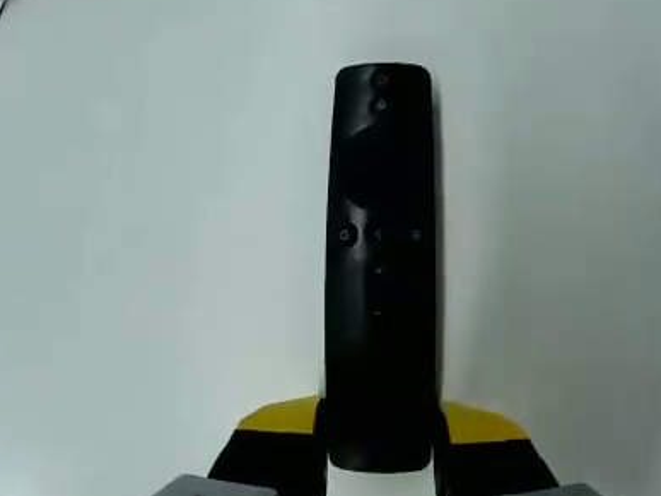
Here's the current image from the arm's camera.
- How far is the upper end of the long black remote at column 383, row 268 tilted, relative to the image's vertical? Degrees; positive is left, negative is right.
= -2
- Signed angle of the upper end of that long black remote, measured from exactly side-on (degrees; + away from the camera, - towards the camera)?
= 3
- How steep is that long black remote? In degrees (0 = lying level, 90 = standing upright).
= 0 degrees
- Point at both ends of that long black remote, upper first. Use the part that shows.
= column 388, row 63 and column 378, row 472
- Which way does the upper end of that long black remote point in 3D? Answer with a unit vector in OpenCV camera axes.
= (0.04, -1.00, 0.09)
